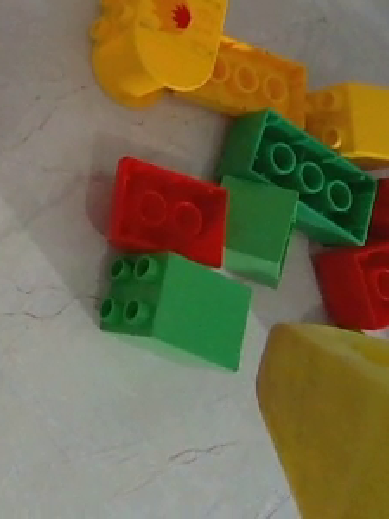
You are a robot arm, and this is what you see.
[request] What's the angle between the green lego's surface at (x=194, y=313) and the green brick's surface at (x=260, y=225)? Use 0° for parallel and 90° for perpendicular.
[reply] 44 deg
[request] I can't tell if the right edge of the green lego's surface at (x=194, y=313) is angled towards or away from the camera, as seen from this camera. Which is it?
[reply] away
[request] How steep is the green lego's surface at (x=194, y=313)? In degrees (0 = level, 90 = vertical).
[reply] 1 deg
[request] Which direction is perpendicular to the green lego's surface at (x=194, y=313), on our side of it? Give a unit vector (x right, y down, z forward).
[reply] (0.62, -0.06, -0.78)
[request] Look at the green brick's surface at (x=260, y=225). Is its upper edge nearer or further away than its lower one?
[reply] further away
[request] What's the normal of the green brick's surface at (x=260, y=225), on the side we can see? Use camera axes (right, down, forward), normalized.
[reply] (-0.05, -0.32, -0.95)
